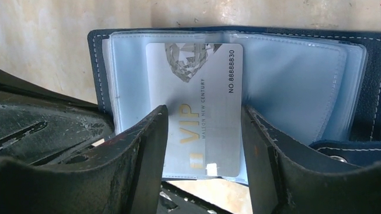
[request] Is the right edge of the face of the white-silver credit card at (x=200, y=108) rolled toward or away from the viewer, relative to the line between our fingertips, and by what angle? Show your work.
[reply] Normal (right, down, forward): (-0.20, 0.37, -0.91)
Line between the fingertips: (1.00, 0.01, -0.07)
Result: Toward the viewer by 8°
